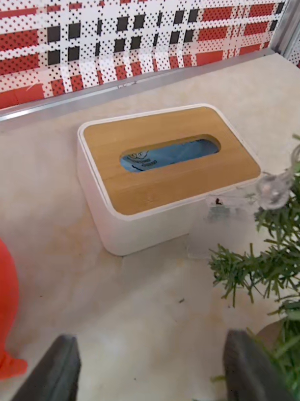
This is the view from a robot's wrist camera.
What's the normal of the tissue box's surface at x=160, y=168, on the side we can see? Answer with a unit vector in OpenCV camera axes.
x=0.18, y=-0.61, z=-0.77

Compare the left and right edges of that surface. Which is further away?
Right

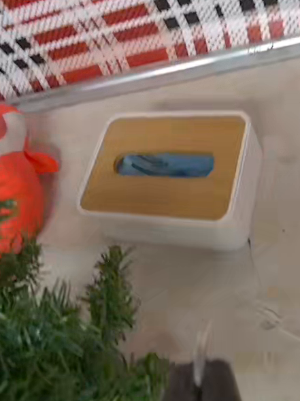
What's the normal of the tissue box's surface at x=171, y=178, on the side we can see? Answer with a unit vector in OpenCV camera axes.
x=-0.41, y=-0.47, z=-0.78

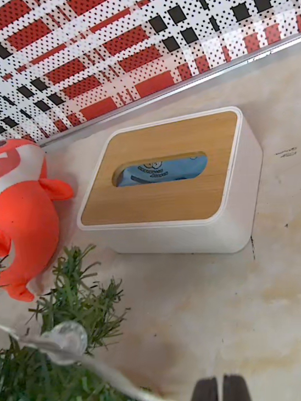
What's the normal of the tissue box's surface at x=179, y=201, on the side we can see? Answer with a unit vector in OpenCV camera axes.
x=-0.56, y=-0.49, z=-0.67

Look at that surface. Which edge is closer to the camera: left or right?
Right

